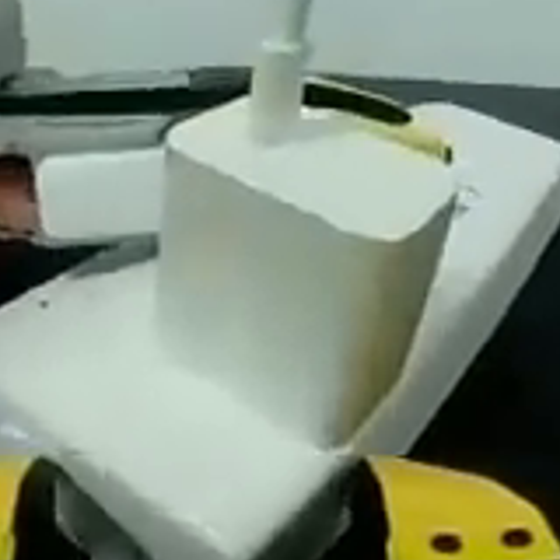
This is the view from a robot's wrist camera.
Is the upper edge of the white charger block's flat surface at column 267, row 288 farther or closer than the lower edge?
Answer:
closer
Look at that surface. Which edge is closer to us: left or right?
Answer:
right
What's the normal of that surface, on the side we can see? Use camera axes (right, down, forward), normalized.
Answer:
[-0.61, 0.41, -0.68]
